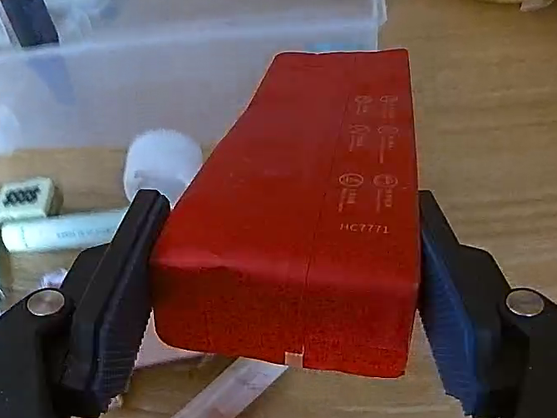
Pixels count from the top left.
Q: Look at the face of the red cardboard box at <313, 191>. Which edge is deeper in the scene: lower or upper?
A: the upper edge
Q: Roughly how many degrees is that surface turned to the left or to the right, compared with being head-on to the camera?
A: 0°
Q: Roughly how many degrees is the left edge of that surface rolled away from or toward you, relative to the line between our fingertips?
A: away from me by 2°
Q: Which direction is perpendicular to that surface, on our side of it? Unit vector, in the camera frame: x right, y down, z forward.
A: [-0.04, -0.80, -0.60]
